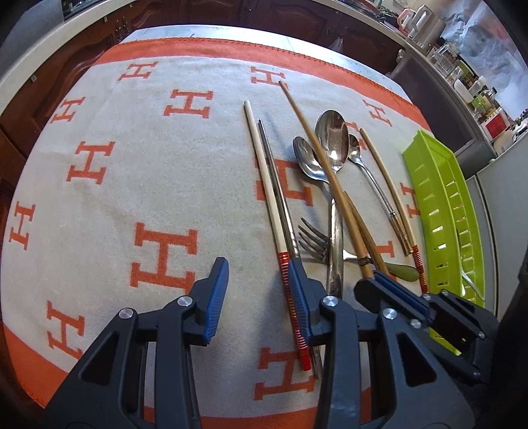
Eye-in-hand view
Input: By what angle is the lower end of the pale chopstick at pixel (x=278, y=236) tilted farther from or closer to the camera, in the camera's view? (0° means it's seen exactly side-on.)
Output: 16 deg closer.
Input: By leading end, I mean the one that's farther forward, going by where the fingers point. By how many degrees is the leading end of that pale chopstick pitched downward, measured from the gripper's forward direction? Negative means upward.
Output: -56
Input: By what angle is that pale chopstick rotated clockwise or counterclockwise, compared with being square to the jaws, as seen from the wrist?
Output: 13 deg CCW.
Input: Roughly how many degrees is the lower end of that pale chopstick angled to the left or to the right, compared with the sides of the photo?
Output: 12 deg right.
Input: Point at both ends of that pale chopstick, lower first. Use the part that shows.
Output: (x=303, y=371) and (x=247, y=100)
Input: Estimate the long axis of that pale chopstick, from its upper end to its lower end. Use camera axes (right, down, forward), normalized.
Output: (0.19, 0.94, -0.28)
